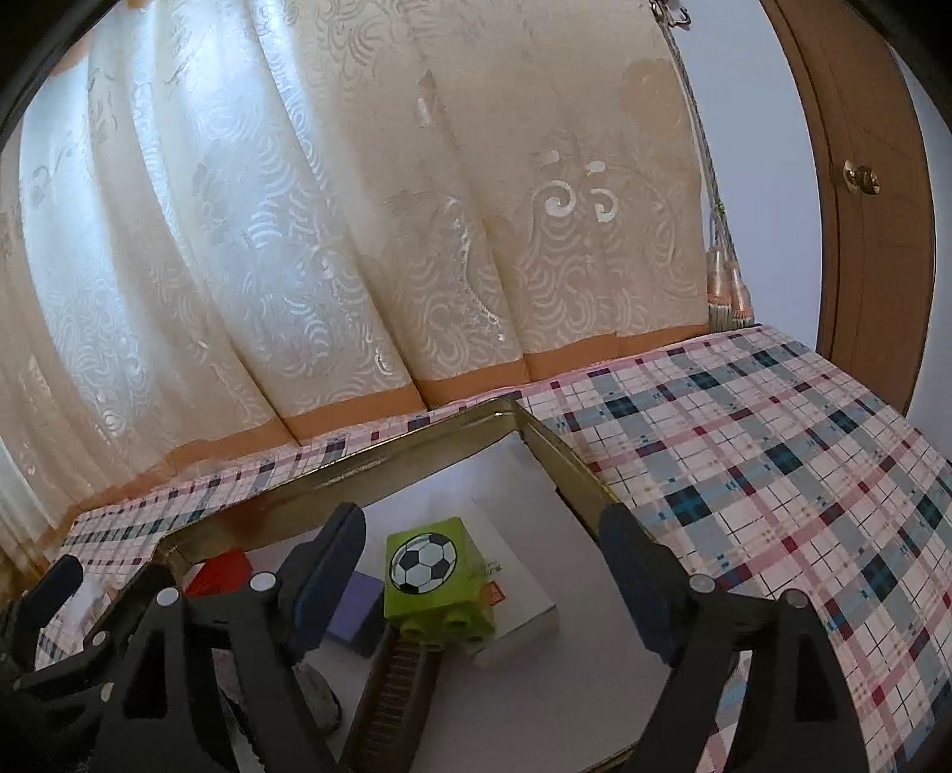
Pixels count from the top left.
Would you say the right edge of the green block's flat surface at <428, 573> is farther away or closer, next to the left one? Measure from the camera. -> Closer
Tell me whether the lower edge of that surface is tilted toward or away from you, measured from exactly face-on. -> Toward
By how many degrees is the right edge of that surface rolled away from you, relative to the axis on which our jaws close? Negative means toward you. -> -17
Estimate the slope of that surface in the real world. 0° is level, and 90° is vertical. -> 5 degrees
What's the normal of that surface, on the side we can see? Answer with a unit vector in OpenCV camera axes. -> [-0.29, -0.82, -0.50]
